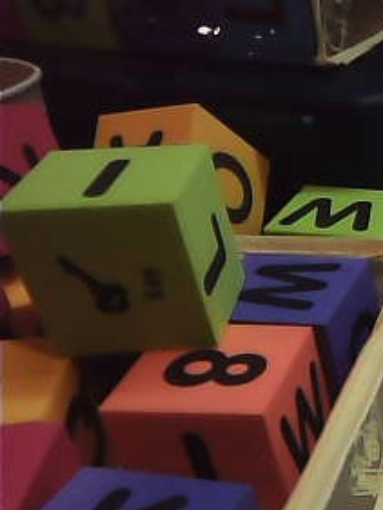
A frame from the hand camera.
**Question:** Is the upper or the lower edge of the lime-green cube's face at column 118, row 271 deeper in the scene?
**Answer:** Lower

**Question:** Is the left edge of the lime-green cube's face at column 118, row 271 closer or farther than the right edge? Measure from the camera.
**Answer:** Farther

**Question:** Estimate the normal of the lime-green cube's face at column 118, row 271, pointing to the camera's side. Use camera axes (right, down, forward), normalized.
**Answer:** [-0.22, 0.44, -0.87]

